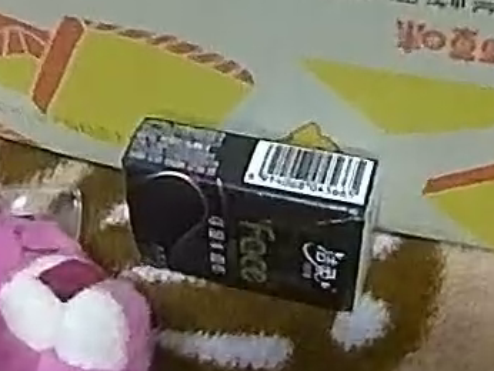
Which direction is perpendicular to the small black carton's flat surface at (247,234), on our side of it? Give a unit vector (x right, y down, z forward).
(-0.28, 0.71, -0.65)

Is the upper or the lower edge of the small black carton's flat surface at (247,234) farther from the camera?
Lower

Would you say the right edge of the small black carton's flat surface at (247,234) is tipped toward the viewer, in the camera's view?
Yes

